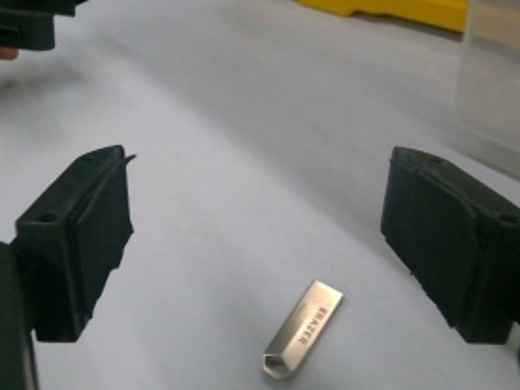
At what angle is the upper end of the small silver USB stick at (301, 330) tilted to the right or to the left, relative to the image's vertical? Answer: 35 deg right
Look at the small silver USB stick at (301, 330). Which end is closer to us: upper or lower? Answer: lower
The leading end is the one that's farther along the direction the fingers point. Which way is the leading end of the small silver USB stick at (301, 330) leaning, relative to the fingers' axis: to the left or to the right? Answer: right
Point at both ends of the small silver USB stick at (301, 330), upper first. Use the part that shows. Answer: (332, 286) and (269, 375)
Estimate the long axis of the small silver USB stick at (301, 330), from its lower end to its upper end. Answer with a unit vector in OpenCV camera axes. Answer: (0.60, -0.65, 0.46)
